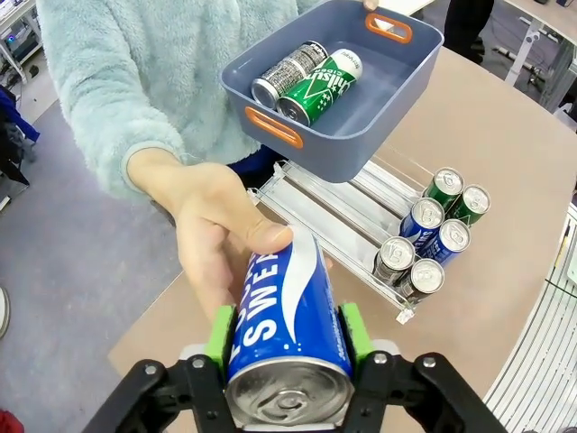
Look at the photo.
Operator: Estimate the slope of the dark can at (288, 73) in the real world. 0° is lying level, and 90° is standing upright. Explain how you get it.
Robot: Ends: right (322, 46); left (255, 100)
Axis, left to right (right, down, forward): (0.64, -0.72, 0.26)
Up: (-0.09, -0.41, -0.91)
Result: 0°
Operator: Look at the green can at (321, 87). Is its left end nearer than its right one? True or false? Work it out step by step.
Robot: Ends: left (287, 120); right (356, 55)
Axis, right to left (right, down, forward): (-0.64, 0.73, -0.24)
Result: True
